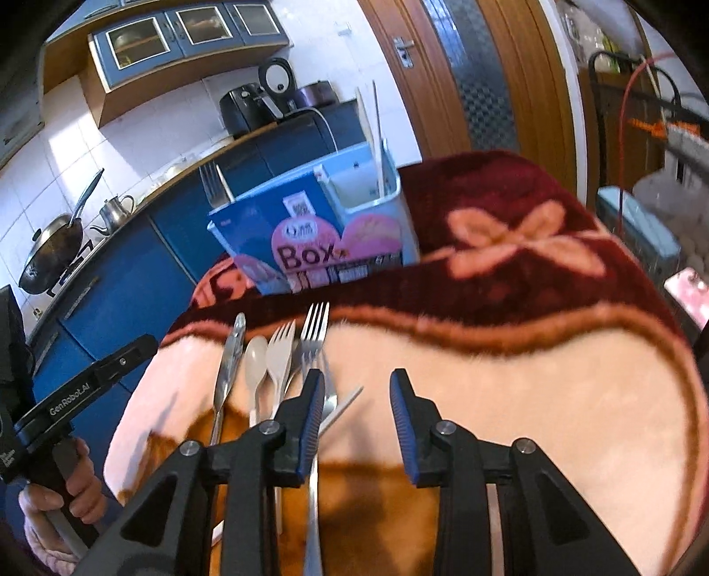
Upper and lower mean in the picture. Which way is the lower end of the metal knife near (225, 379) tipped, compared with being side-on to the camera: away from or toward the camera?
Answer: Toward
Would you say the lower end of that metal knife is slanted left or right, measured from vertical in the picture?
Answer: Left
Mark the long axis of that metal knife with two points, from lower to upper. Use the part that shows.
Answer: (212, 446) and (243, 313)
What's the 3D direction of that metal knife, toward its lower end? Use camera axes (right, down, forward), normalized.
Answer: [0.09, 0.61, -0.79]
